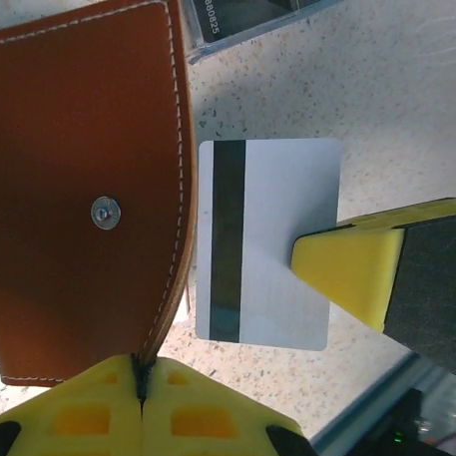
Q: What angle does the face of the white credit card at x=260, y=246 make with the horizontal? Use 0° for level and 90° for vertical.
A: 50°
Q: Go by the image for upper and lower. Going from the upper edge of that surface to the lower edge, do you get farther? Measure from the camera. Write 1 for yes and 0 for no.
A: 1
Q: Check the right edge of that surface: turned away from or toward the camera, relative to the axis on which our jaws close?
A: toward
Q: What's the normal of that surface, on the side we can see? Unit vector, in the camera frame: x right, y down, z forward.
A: x=0.00, y=0.12, z=-0.99
